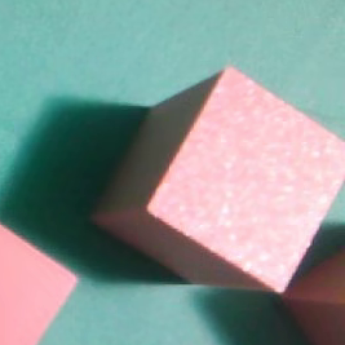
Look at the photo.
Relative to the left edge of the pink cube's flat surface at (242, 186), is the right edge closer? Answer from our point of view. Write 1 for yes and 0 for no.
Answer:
0
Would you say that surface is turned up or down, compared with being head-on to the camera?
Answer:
up
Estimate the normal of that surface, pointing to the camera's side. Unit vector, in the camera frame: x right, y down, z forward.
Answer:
x=0.43, y=-0.15, z=-0.89
